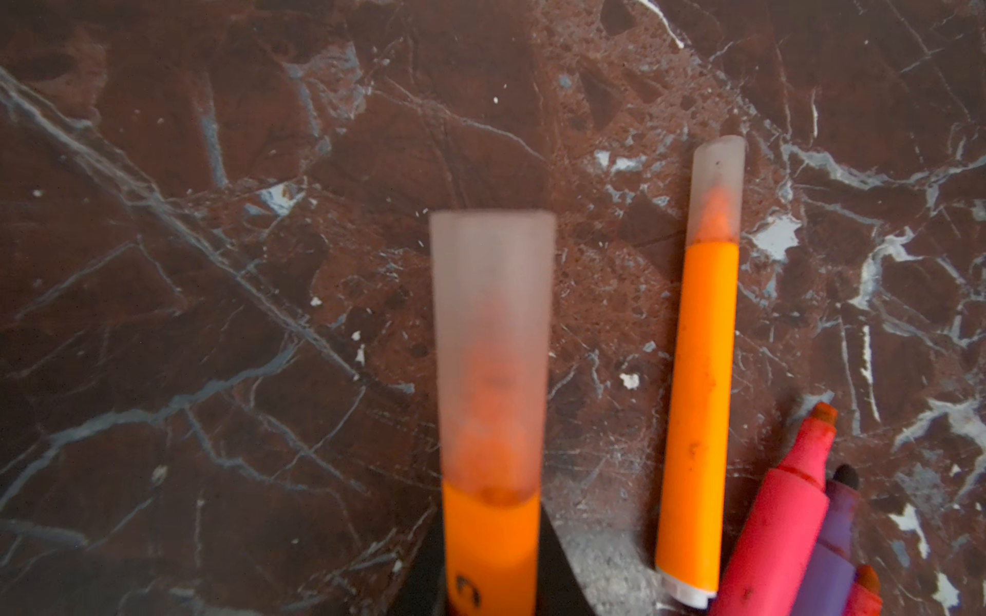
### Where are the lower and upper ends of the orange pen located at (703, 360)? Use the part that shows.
(685, 604) and (718, 137)

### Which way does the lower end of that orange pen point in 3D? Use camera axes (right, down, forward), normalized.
(-0.19, 0.97, -0.18)

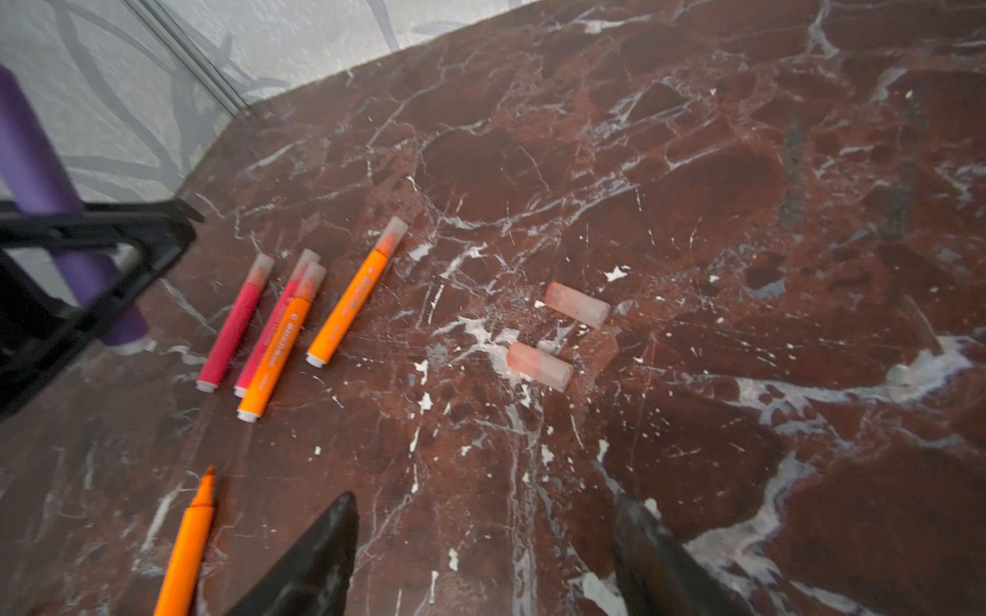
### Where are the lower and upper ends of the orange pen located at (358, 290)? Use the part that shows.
(313, 365) and (401, 220)

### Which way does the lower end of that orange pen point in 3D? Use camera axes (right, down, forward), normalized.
(-0.40, 0.84, -0.38)

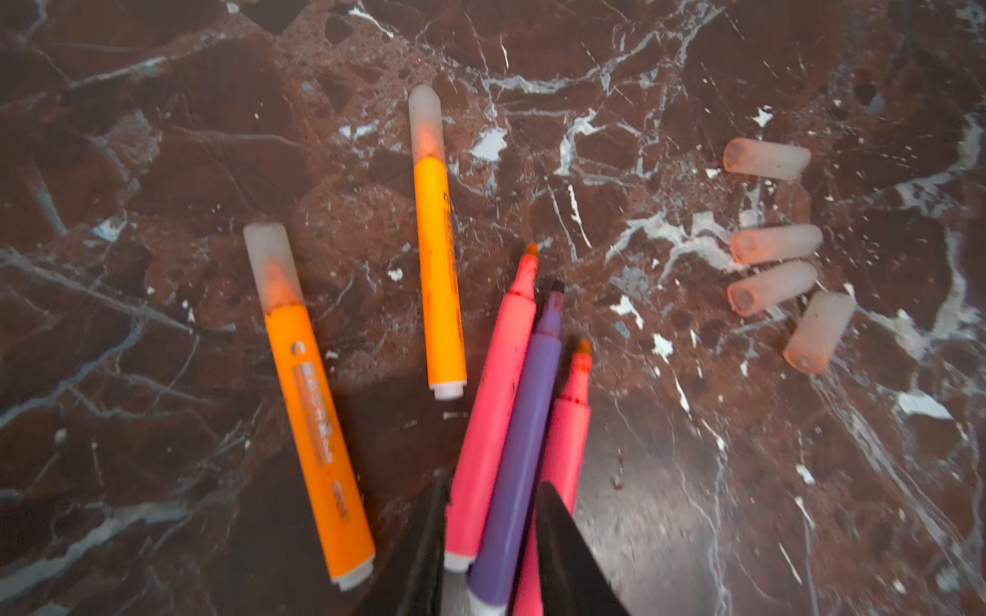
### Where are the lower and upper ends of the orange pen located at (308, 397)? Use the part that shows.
(356, 585) and (262, 222)

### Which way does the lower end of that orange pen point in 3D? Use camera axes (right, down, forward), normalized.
(0.37, 0.91, -0.19)

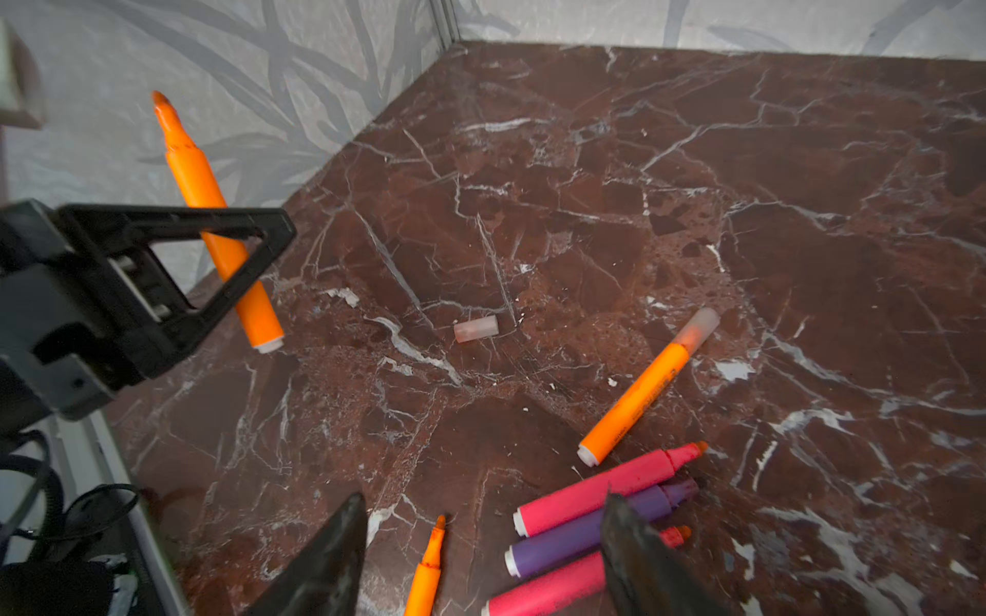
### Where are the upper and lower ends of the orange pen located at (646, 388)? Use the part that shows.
(714, 311) and (582, 461)

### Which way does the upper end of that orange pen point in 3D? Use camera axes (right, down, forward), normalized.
(0.73, -0.64, 0.23)

